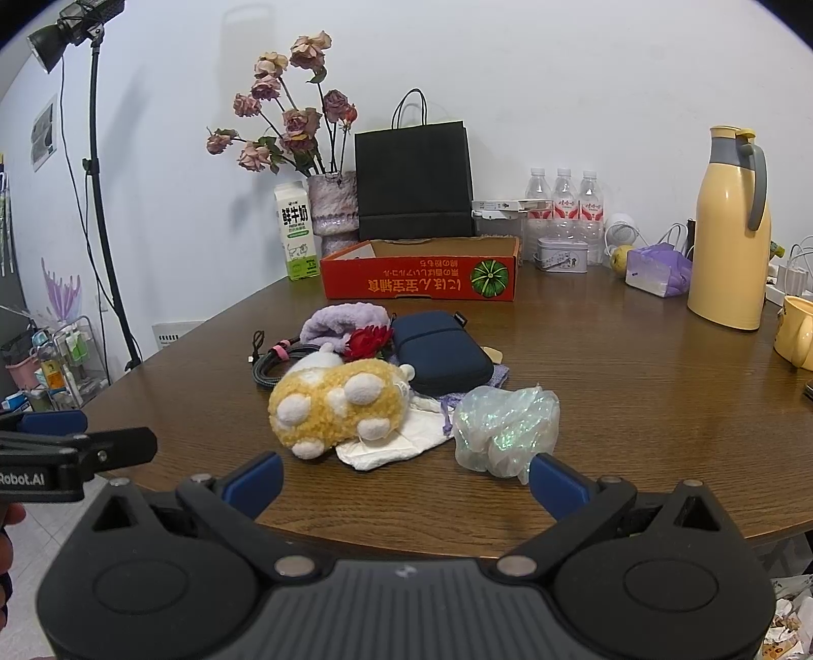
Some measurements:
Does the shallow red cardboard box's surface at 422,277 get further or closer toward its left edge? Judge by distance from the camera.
Further.
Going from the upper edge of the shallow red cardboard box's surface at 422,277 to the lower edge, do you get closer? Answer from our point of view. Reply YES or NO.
NO
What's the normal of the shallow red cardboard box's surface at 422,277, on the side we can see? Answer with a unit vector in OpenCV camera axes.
[-0.29, 0.39, -0.87]
